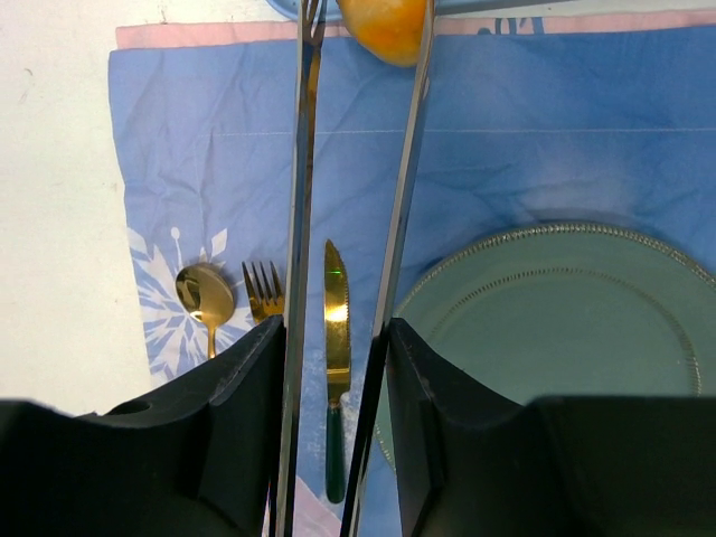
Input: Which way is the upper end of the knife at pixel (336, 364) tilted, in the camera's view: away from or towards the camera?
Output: towards
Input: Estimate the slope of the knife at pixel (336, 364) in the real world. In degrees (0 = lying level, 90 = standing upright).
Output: 1 degree
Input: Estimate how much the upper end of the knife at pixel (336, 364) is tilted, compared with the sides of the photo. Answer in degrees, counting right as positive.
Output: 1
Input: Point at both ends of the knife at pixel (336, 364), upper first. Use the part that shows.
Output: (339, 240) and (333, 502)
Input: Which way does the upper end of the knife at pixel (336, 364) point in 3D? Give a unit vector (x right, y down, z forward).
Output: [0.03, -0.97, -0.25]
